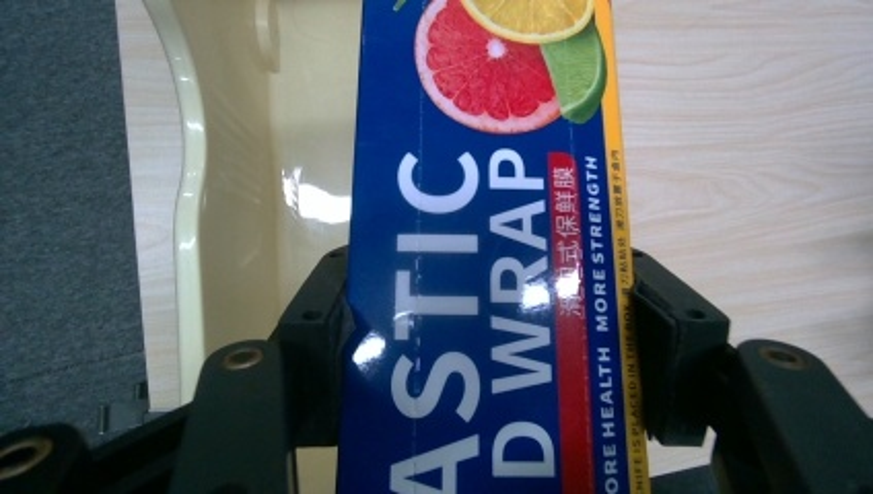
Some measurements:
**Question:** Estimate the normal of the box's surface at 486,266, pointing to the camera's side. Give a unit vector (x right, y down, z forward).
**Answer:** [0.04, -0.22, -0.98]

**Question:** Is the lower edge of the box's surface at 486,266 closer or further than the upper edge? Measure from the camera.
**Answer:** closer

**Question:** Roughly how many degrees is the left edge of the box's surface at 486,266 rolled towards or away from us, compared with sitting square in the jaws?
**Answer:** 2° towards us

